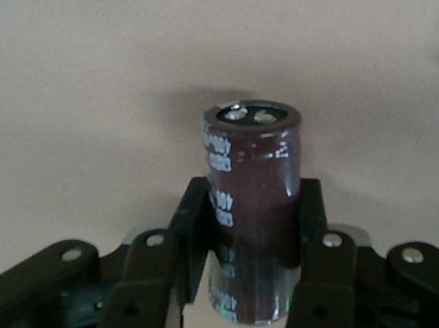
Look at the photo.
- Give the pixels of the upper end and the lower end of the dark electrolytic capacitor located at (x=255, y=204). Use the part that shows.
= (x=251, y=100) and (x=260, y=323)
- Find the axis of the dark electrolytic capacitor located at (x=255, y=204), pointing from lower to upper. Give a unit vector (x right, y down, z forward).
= x=-0.07, y=-0.90, z=-0.43
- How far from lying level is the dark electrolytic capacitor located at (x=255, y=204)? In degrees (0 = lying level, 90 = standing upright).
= 3°
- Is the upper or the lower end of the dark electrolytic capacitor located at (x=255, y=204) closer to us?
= upper
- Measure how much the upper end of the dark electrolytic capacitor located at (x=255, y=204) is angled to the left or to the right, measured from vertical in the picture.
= left by 2°
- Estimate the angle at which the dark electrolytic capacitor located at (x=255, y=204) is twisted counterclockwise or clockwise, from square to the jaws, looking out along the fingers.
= 0°
